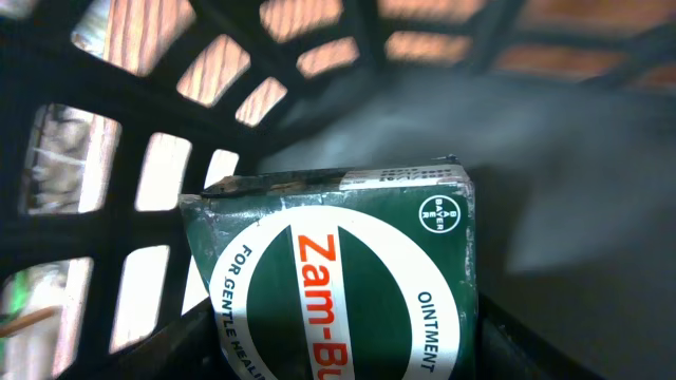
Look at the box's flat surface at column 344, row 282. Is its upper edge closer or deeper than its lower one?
Closer
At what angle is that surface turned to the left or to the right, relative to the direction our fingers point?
8 degrees to the left
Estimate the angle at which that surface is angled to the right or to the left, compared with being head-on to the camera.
8 degrees to the left
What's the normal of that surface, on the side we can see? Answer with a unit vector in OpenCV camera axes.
(-0.14, 0.25, -0.96)
